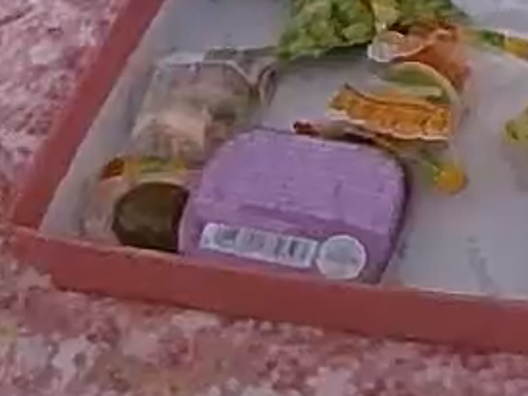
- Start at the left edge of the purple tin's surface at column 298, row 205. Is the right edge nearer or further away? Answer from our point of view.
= nearer
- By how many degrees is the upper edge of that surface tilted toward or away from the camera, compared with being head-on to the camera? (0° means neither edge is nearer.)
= away from the camera by 32 deg
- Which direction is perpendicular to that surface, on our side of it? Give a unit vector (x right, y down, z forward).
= [-0.21, -0.53, -0.82]
